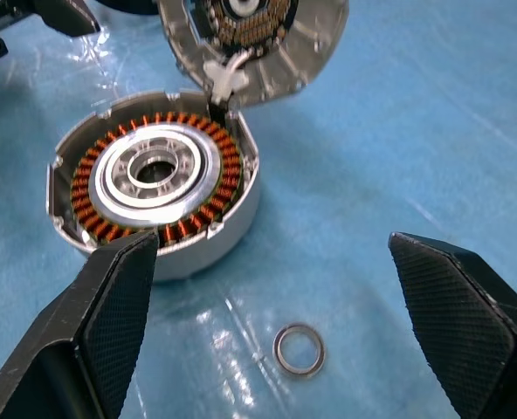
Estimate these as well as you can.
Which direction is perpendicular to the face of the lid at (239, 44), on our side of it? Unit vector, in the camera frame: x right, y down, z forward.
(-0.36, 0.31, -0.88)
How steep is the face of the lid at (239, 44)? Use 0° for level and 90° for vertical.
57 degrees.
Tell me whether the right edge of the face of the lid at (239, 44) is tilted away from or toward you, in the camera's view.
Toward me.
